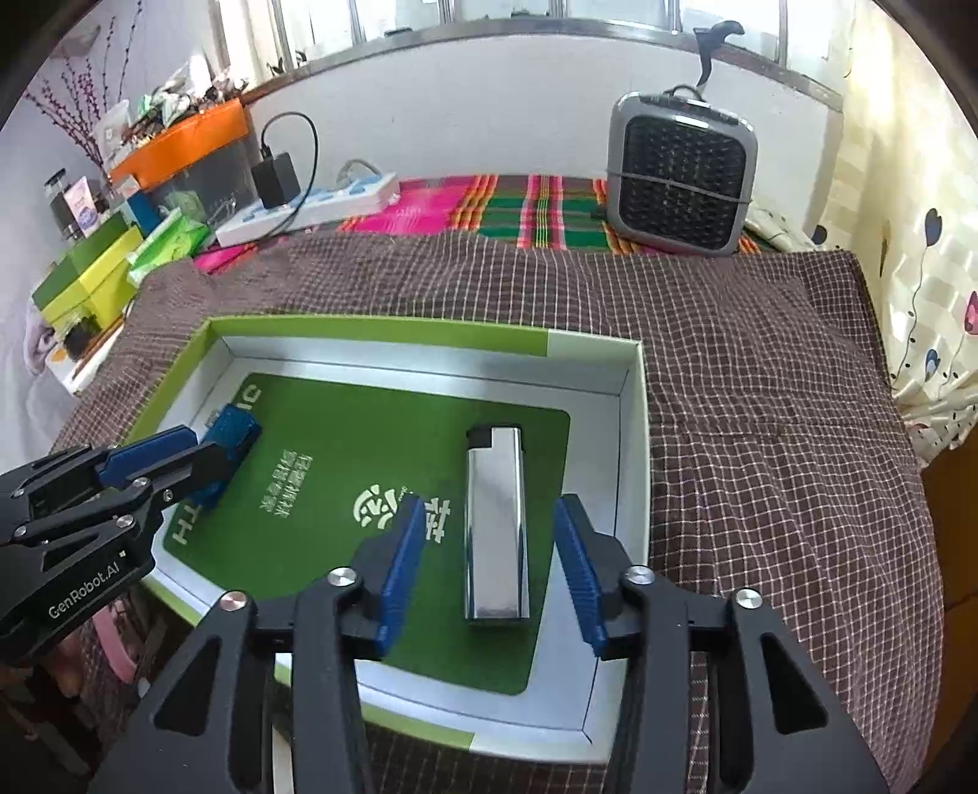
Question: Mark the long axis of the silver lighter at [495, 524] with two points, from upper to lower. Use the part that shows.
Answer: [493, 424] and [497, 624]

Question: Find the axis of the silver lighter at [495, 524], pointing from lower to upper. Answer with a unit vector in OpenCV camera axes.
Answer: [-0.01, -0.80, 0.60]

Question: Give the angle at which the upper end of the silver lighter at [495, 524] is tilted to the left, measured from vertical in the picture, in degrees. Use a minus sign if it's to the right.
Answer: 1

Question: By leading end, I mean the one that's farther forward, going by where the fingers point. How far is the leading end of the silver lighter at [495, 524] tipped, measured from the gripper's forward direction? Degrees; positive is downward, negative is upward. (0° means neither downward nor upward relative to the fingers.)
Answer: -40

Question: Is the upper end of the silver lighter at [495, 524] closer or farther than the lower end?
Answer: farther

